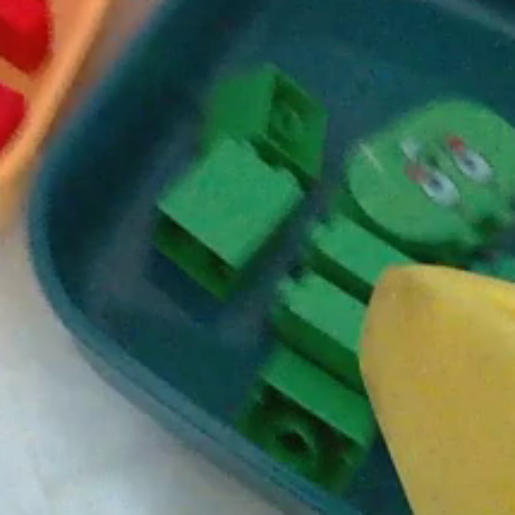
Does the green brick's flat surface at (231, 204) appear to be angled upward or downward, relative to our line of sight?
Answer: upward
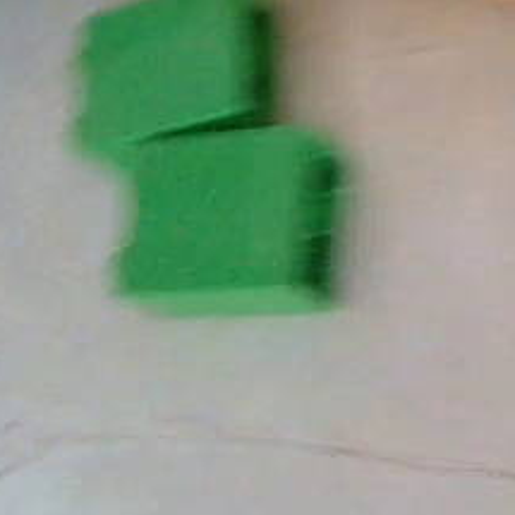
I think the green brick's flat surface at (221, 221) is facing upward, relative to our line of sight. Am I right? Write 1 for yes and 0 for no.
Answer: 1
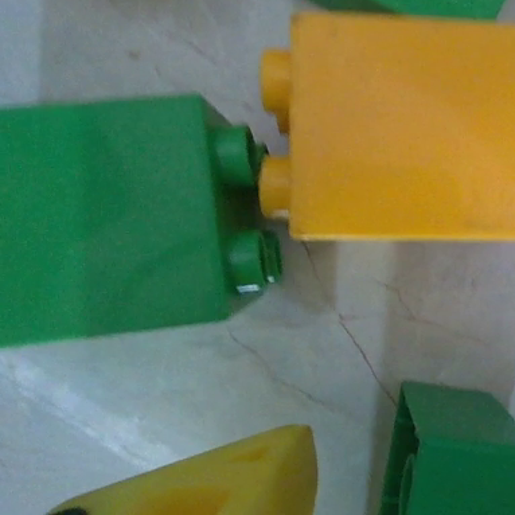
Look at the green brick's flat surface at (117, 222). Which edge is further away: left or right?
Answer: the left edge
